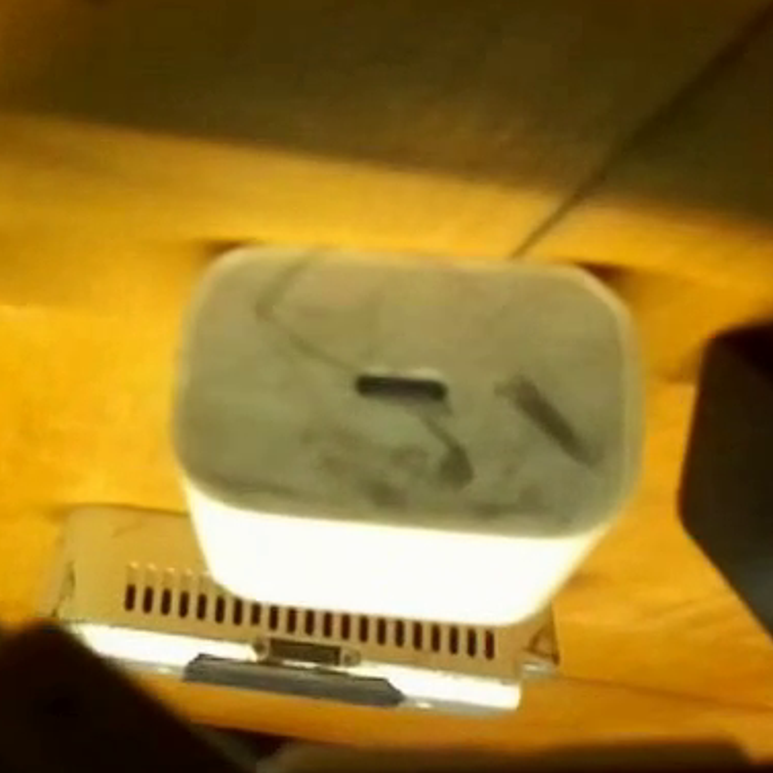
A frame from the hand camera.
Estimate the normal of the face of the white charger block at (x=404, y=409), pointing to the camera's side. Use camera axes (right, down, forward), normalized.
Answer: (0.04, -0.08, -1.00)
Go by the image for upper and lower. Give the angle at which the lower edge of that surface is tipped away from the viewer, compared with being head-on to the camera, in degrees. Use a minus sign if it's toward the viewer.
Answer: -4
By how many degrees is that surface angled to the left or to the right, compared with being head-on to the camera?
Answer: right by 3°
